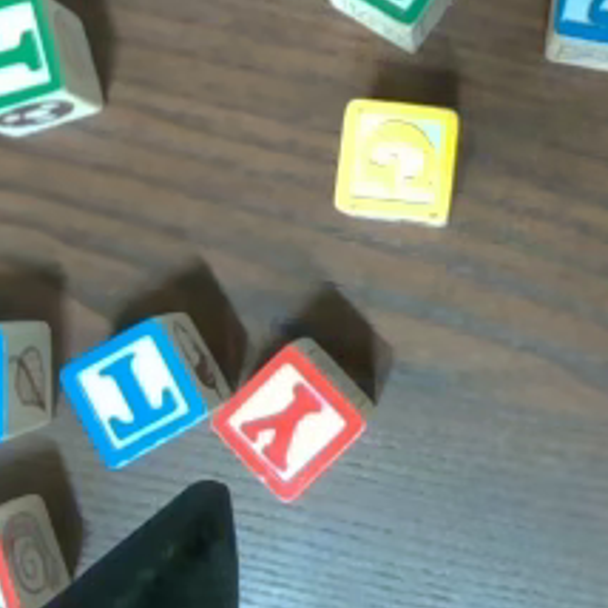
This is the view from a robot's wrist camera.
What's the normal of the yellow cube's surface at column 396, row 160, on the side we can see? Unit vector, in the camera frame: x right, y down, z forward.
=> x=-0.18, y=0.06, z=-0.98
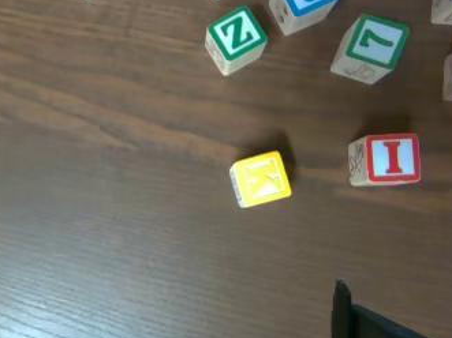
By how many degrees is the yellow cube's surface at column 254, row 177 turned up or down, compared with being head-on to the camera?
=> up by 1°
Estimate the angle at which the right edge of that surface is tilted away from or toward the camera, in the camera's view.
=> away from the camera by 6°
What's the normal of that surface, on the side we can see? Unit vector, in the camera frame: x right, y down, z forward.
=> x=0.04, y=-0.04, z=-1.00
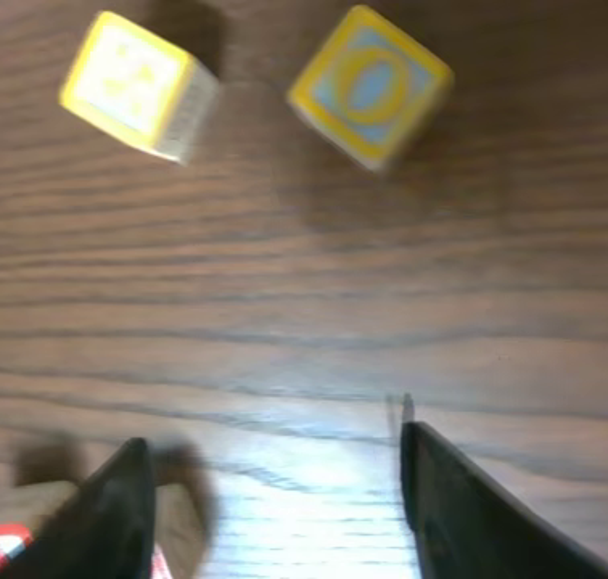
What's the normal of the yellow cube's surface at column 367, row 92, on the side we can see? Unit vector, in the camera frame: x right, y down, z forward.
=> x=-0.14, y=0.13, z=-0.98
